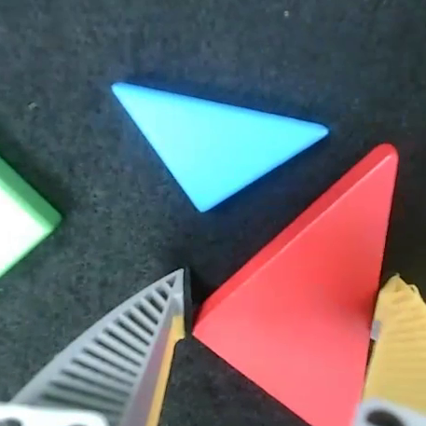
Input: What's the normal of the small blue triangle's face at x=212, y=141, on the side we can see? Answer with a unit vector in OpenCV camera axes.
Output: [-0.01, 0.36, -0.93]
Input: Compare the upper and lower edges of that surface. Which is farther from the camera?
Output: Lower.
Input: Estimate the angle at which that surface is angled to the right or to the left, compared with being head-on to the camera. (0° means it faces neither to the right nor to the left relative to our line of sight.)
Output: 0°.
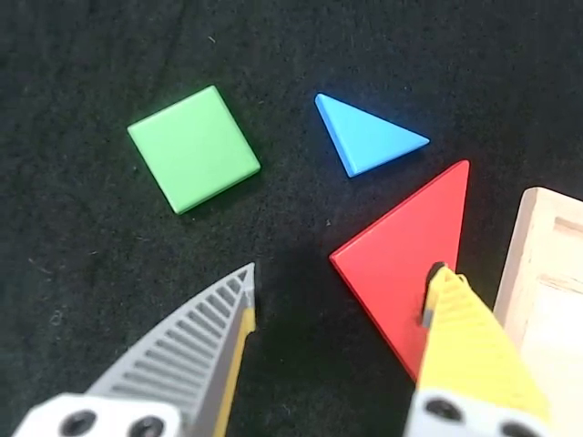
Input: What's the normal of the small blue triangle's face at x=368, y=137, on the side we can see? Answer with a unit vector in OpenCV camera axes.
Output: [0.15, -0.09, -0.98]
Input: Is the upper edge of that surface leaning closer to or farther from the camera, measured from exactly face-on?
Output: Farther.
